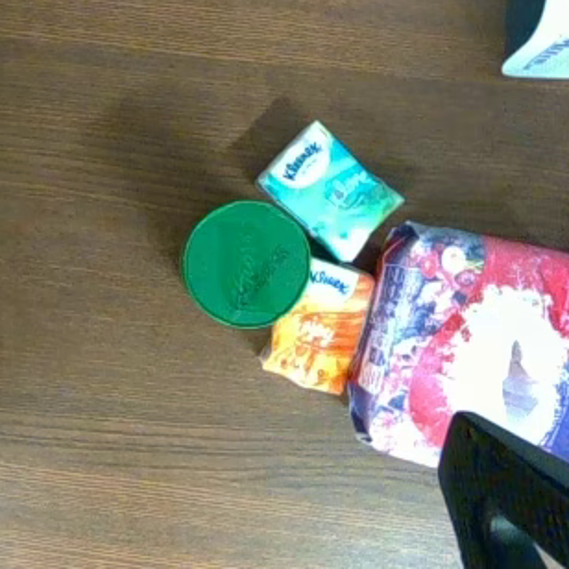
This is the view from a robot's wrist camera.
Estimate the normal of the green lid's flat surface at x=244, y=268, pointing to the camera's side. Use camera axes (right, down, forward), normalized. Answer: x=0.16, y=0.09, z=-0.98
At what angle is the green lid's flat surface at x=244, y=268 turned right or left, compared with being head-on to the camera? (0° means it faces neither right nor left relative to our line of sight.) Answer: Right by 6 deg
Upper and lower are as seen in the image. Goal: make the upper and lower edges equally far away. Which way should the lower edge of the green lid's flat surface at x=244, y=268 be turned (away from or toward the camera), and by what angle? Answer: Turn it toward the camera by 4 deg
